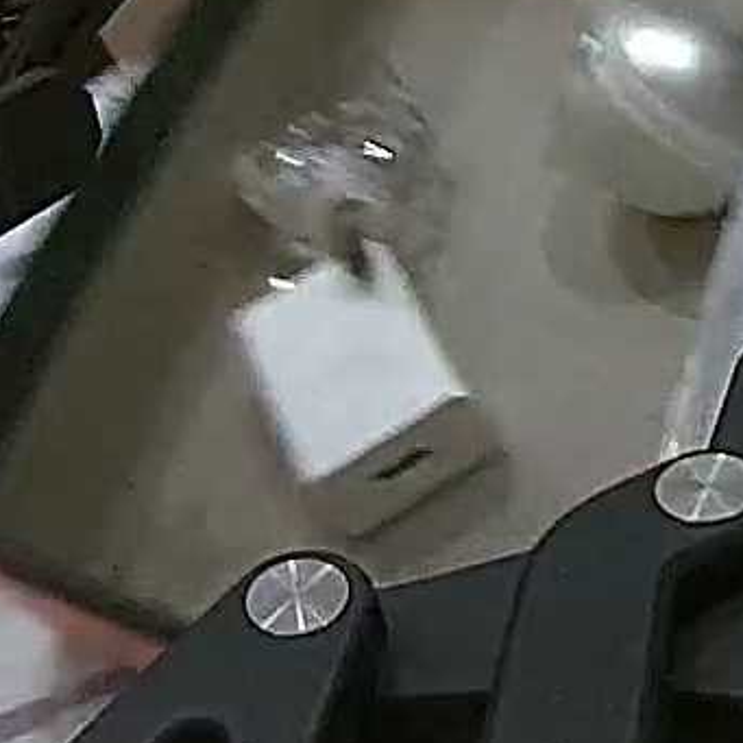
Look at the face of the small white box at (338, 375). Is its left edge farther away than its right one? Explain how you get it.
Normal (right, down, forward): (-0.41, -0.51, -0.76)
Result: Yes.
